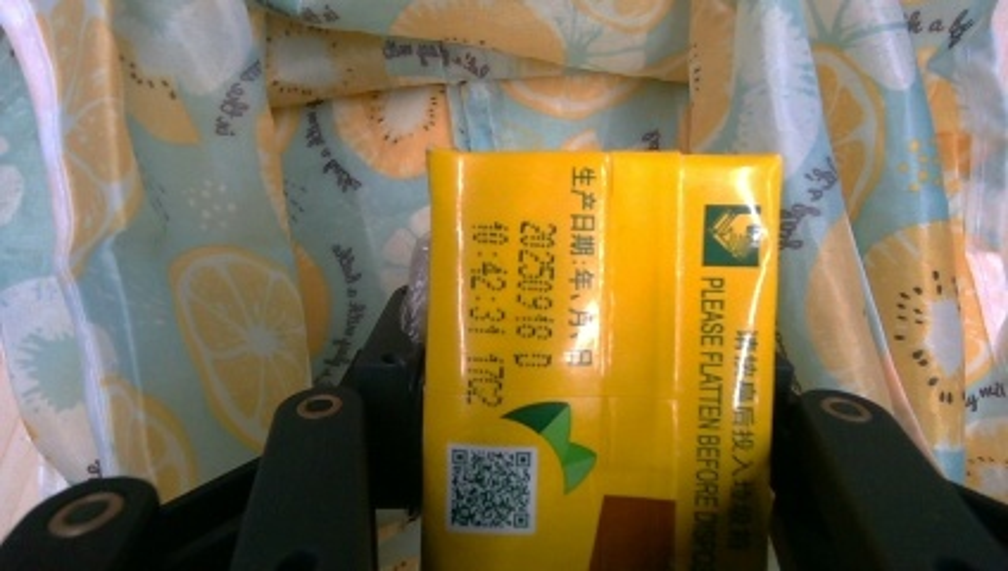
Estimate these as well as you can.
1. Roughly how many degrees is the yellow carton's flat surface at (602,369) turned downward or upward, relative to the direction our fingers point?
15° up
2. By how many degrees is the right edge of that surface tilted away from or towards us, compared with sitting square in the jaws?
0°
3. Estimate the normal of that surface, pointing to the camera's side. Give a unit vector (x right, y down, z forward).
(0.01, 0.05, -1.00)
